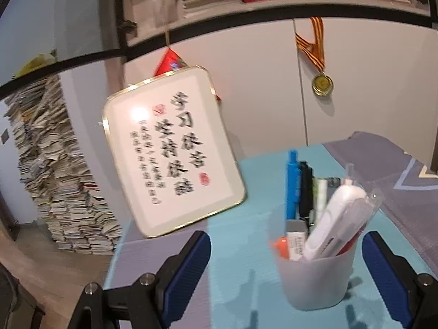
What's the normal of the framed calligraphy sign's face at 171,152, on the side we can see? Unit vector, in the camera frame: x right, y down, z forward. x=0.08, y=-0.02, z=-1.00
